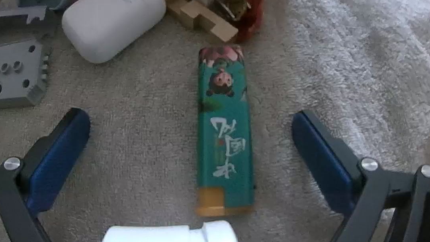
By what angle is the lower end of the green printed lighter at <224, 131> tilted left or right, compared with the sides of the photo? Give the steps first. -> Ends: lower <228, 217>; upper <218, 45>
Result: Right by 3°
